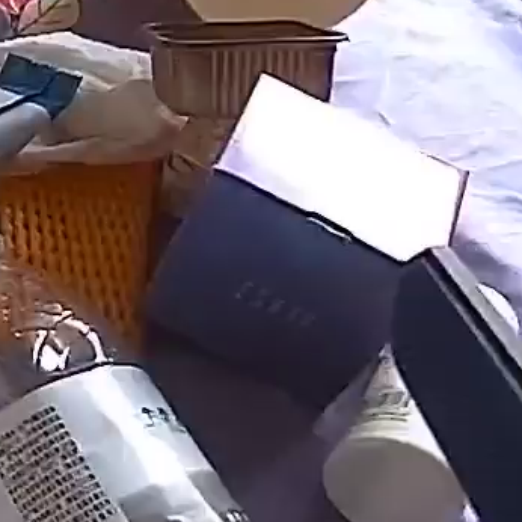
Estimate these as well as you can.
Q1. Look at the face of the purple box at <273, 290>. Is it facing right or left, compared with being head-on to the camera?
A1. Left

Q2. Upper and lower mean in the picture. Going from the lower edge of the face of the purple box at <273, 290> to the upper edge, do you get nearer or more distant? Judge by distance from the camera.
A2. Nearer

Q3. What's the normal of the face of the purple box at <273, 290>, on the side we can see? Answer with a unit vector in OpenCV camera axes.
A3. (-0.28, 0.64, -0.71)

